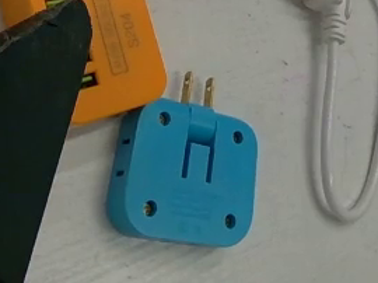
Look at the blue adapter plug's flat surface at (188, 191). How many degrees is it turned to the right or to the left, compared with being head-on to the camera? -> Right by 32°
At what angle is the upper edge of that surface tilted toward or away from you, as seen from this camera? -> Away by 3°
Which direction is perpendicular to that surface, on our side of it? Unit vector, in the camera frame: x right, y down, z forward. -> (0.53, -0.12, -0.84)
